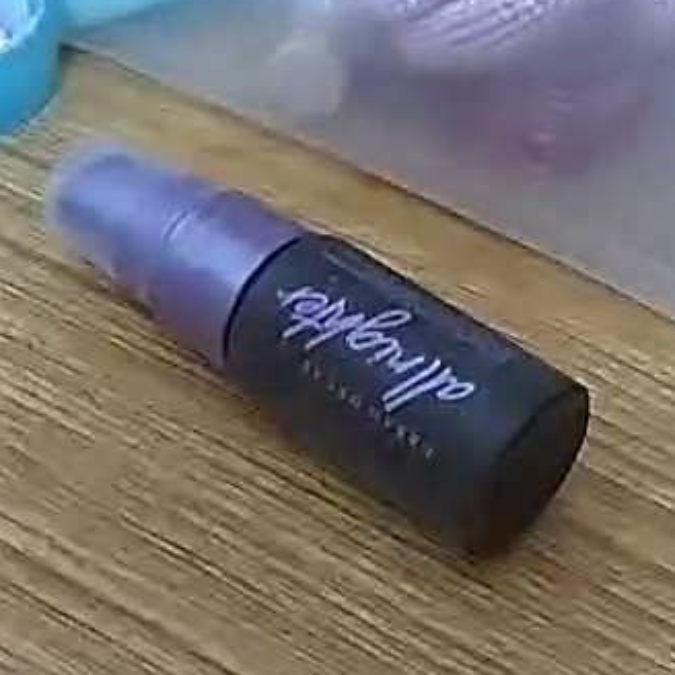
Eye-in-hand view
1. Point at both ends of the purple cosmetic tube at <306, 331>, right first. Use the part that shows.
<550, 500> and <60, 165>
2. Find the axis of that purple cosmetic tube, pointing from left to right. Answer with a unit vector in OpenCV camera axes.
(0.72, 0.49, -0.50)
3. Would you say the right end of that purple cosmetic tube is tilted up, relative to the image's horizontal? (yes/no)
No
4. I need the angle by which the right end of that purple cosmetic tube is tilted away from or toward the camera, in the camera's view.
33 deg toward
